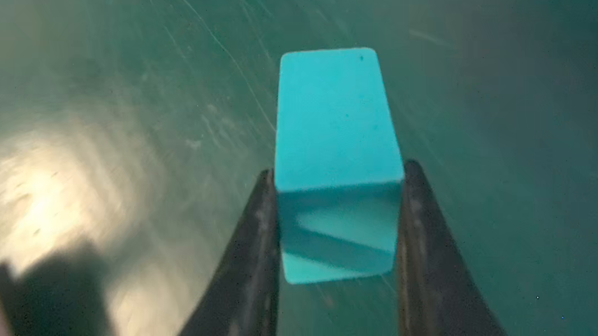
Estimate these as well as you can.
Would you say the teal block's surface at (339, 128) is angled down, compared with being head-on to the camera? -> No
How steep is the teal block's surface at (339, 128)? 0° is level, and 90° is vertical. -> 43 degrees
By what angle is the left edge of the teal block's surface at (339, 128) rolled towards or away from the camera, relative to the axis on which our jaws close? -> 4 degrees away from the camera
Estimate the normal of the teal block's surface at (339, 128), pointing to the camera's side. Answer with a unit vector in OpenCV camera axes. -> [-0.10, -0.53, -0.84]
